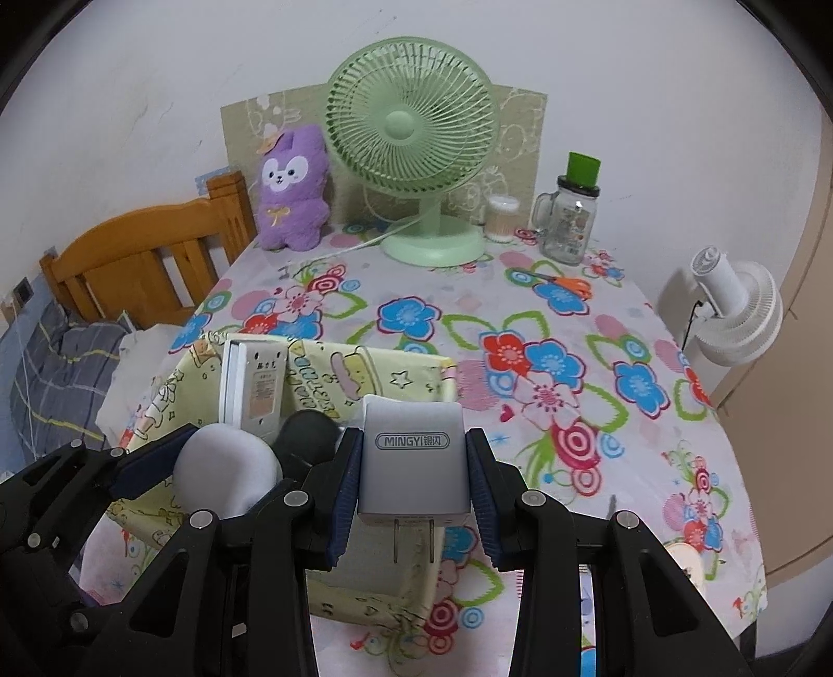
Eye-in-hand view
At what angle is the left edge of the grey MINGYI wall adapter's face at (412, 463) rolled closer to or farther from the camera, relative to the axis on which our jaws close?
0 degrees.

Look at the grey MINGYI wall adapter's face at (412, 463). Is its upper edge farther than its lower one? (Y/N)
Y

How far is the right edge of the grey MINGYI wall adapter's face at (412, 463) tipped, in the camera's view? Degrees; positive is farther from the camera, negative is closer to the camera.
0

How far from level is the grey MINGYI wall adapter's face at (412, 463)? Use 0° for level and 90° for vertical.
6 degrees.

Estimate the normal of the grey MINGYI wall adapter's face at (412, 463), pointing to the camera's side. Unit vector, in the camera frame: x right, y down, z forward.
[0.01, -0.66, -0.75]

